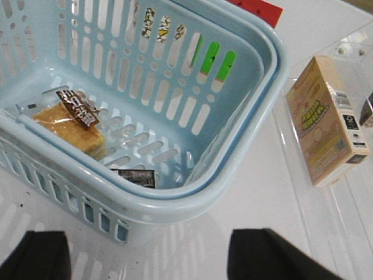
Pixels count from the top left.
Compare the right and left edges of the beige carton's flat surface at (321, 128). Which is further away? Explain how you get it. Normal (right, down, forward): (-0.97, -0.06, -0.25)
Result: Left.
